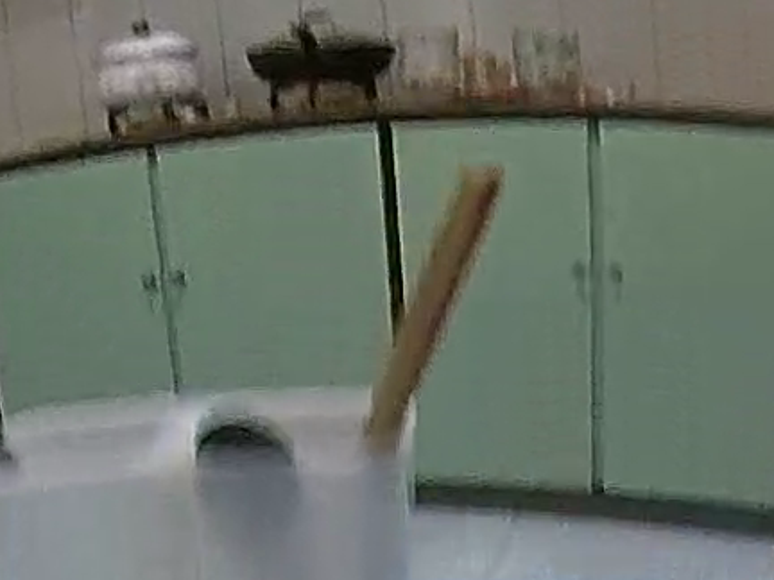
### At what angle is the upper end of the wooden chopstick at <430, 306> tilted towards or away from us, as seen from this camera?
Towards us by 27 deg.

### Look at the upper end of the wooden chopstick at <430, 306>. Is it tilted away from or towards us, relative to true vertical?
Towards us.

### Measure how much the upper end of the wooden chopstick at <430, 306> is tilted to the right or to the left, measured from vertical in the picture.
To the right by 23 deg.

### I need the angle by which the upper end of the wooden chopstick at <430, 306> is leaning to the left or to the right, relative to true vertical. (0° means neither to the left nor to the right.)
To the right by 23 deg.

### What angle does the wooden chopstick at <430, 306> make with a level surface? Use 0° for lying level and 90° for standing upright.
61 deg.

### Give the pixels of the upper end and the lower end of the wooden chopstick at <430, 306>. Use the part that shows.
<490, 164> and <371, 449>

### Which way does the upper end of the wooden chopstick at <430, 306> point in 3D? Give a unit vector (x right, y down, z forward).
[0.31, -0.84, -0.45]

